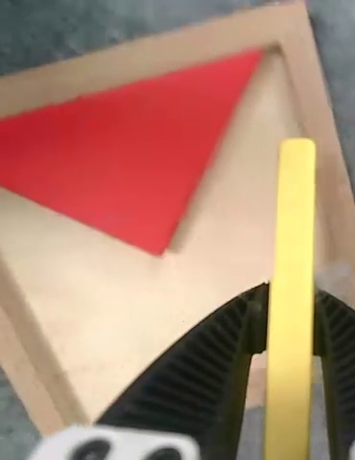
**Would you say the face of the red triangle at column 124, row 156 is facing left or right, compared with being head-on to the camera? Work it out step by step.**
Normal (right, down, forward): x=-0.12, y=0.25, z=-0.96
Result: left

